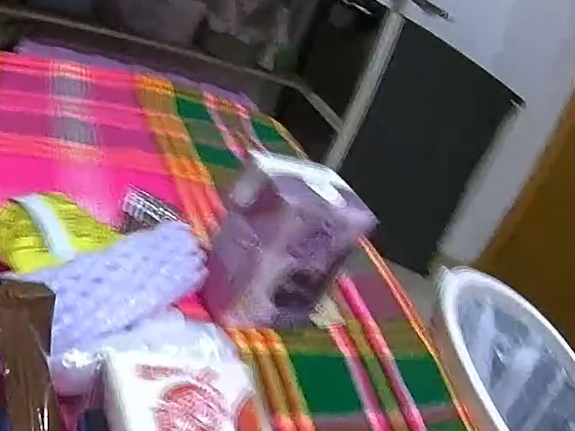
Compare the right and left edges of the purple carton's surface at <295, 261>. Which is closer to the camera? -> the left edge
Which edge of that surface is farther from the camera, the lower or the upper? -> the lower edge
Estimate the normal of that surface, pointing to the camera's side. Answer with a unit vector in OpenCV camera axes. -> [0.40, 0.58, -0.71]
